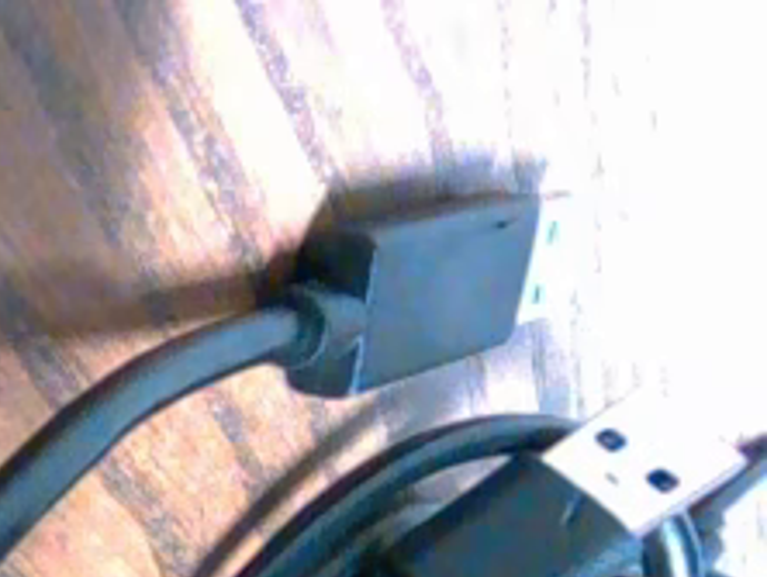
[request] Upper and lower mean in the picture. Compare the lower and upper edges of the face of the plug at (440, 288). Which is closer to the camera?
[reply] The upper edge
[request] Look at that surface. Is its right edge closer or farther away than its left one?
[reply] Farther away
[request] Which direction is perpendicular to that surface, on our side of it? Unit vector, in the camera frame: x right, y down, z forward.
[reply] x=0.87, y=0.26, z=-0.43
